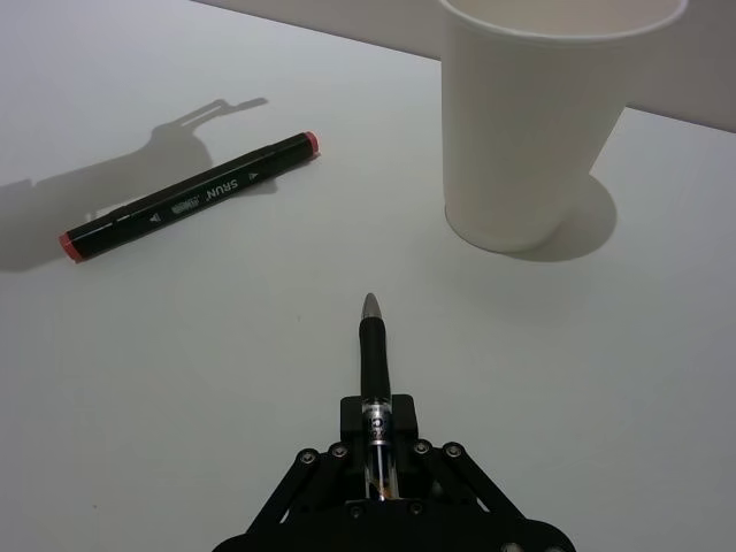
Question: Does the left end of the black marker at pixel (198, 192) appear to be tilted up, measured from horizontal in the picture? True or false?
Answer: false

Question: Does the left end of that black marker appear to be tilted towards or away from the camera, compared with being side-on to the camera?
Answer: towards

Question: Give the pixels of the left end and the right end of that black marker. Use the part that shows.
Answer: (65, 252) and (316, 139)

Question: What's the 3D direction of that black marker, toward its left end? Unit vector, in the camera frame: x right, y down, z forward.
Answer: [-0.80, 0.48, -0.36]

